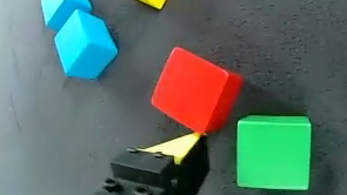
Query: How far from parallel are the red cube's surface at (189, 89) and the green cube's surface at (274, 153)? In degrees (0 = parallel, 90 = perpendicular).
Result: 2 degrees
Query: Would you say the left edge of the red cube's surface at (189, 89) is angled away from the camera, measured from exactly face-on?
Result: yes
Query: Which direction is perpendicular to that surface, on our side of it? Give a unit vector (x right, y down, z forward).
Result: x=-0.47, y=-0.02, z=-0.88
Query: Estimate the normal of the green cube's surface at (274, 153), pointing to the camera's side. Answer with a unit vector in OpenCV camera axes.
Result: x=-0.45, y=0.00, z=-0.89
